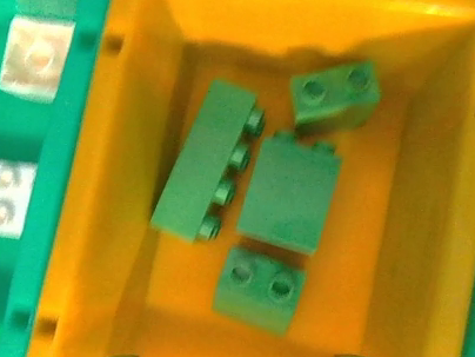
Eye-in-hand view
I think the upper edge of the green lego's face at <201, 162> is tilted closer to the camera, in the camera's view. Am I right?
nope
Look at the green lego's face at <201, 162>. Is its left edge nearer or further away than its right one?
further away
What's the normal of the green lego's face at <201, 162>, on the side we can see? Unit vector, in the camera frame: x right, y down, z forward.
x=-0.08, y=-0.13, z=-0.99
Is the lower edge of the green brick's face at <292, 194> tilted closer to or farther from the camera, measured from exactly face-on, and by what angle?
6° closer to the camera
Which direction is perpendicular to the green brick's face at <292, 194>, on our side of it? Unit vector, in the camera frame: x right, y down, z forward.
x=-0.11, y=-0.14, z=-0.98
